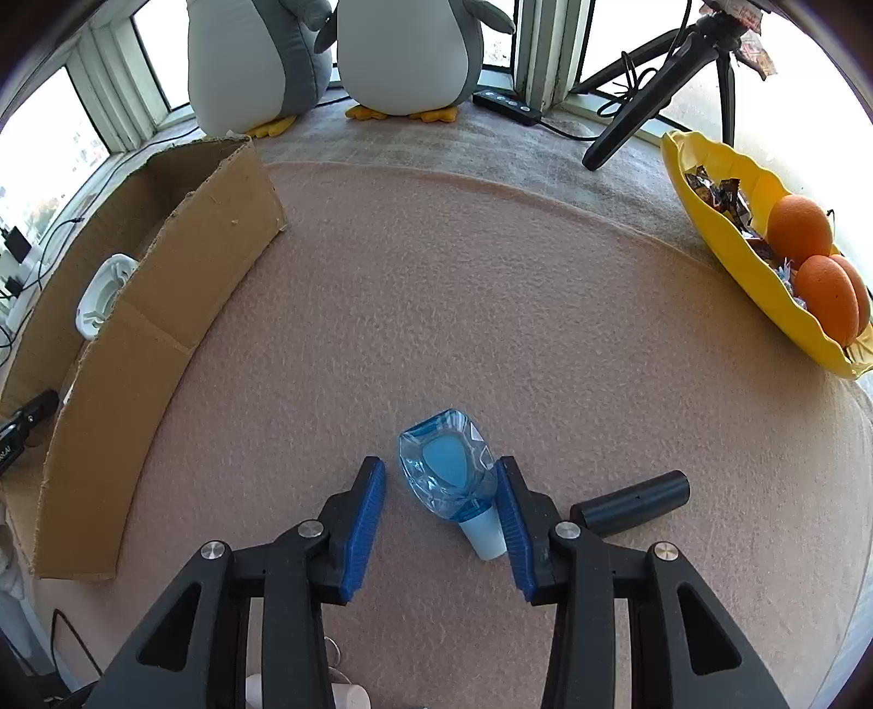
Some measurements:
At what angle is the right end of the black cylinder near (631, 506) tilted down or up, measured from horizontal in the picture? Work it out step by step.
Ends: right (689, 483); left (571, 526)
Result: 20° up
